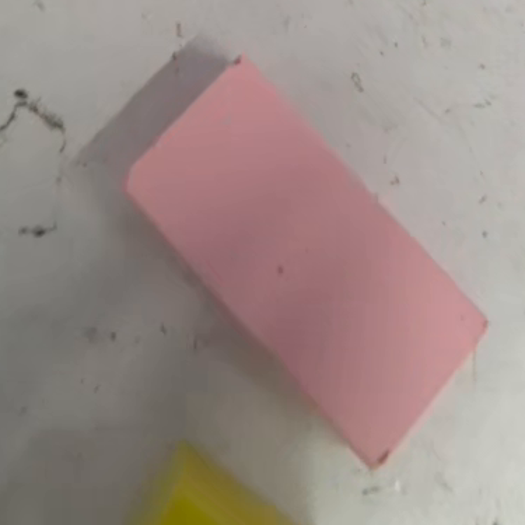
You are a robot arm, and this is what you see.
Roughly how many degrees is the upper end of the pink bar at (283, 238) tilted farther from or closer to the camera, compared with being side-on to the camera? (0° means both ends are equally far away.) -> closer to the camera by 6 degrees
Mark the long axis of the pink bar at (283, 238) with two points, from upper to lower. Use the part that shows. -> (146, 84) and (432, 406)
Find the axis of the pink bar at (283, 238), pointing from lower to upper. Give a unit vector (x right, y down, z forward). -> x=-0.70, y=-0.71, z=-0.10
